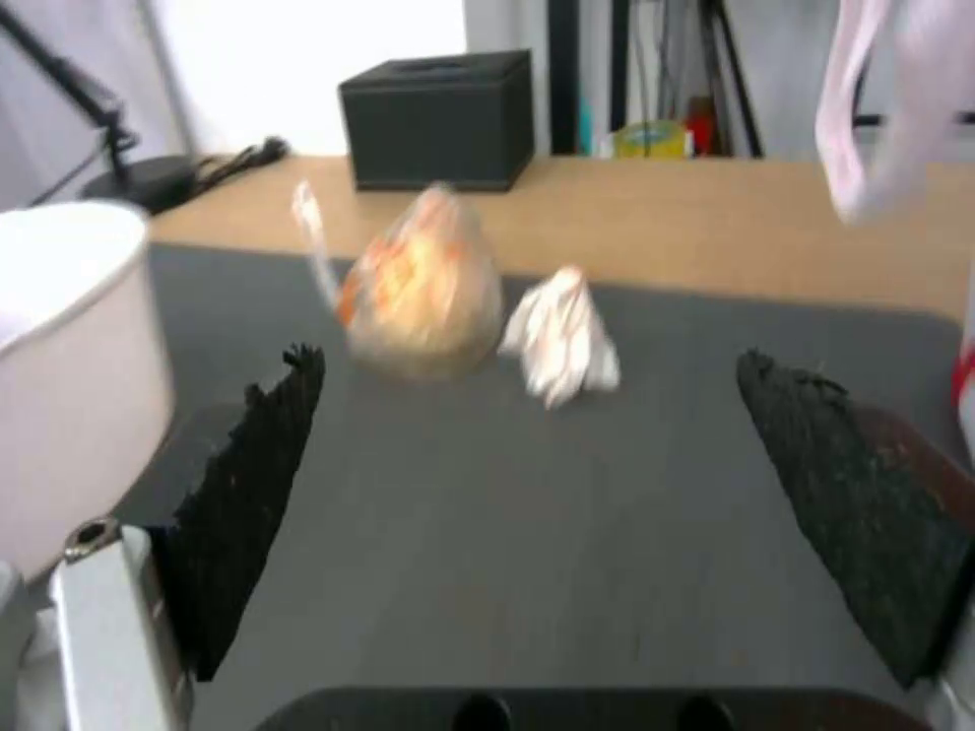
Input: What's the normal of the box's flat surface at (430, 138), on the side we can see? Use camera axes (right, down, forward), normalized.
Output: (-0.34, 0.55, -0.77)
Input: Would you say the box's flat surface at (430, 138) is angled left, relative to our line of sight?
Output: Yes
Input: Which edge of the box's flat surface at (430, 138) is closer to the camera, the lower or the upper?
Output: The upper edge
